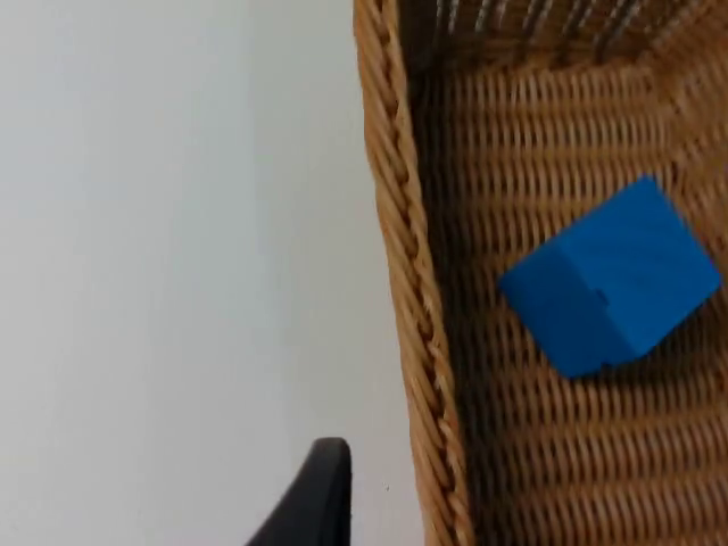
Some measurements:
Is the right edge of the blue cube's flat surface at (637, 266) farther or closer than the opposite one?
farther

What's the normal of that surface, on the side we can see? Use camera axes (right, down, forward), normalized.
x=0.24, y=-0.25, z=-0.94

